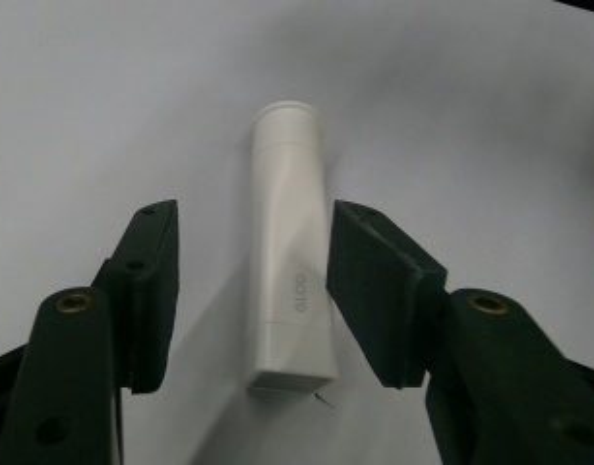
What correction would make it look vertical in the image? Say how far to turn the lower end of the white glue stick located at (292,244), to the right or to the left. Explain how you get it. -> Ends: lower (289,389); upper (294,101)
Result: turn it to the right by 1°
